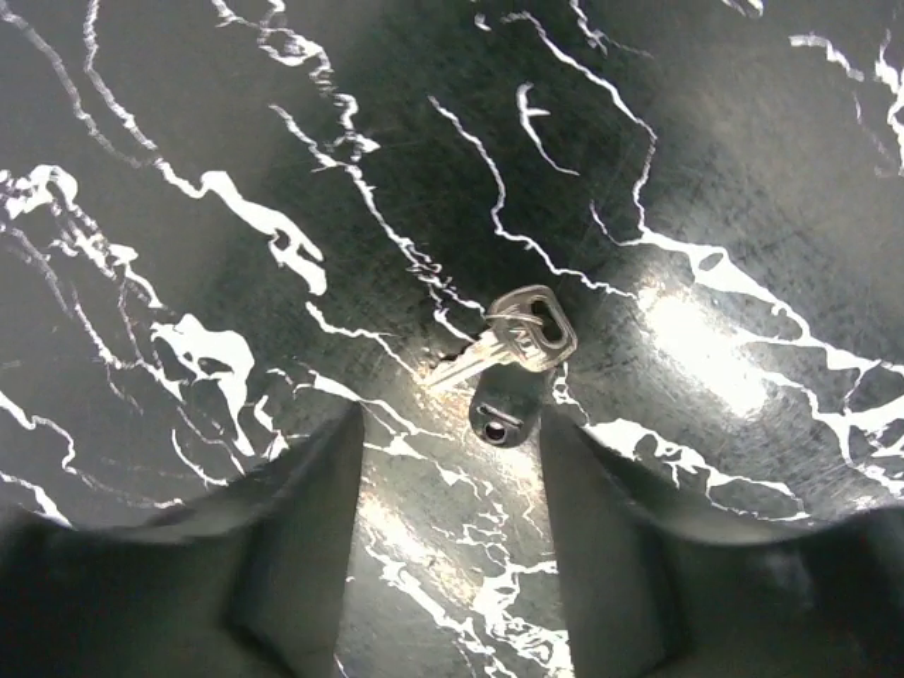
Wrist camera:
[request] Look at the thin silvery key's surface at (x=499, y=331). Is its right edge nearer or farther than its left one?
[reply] nearer
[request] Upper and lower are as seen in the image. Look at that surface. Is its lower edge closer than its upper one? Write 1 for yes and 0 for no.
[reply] 0
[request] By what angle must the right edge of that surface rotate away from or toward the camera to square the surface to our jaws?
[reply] turn it 13° away from the camera
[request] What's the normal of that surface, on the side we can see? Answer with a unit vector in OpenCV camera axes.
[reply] x=-0.23, y=0.31, z=-0.92
